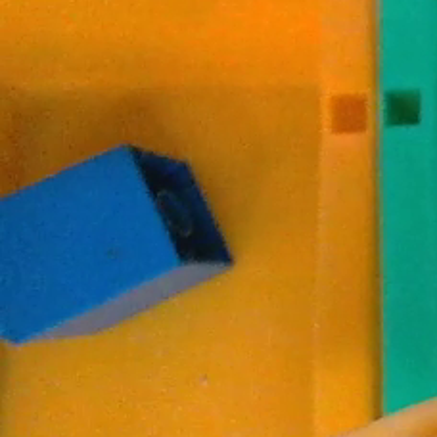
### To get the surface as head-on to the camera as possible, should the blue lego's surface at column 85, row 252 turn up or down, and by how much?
Turn it 1 degree down

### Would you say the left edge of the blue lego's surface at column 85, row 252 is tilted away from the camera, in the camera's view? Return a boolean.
True

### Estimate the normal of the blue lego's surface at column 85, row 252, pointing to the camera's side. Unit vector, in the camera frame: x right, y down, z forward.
(-0.38, -0.05, -0.93)

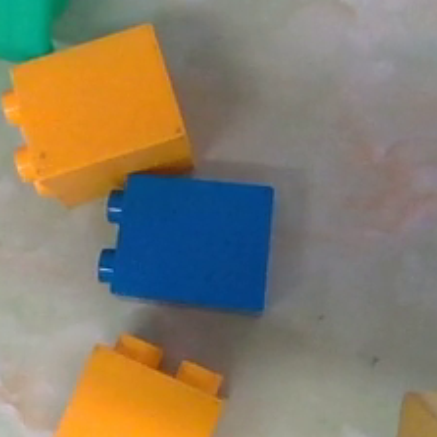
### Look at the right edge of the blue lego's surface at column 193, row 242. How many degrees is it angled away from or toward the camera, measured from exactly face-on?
4 degrees toward the camera

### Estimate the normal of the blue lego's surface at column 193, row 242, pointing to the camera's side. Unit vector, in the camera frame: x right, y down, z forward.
(-0.04, -0.19, -0.98)

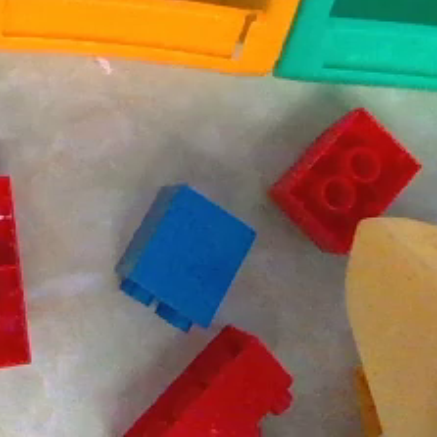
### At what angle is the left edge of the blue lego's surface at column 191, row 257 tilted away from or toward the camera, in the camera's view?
15 degrees toward the camera

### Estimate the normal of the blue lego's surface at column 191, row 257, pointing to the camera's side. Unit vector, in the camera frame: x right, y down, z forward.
(0.29, 0.00, -0.96)

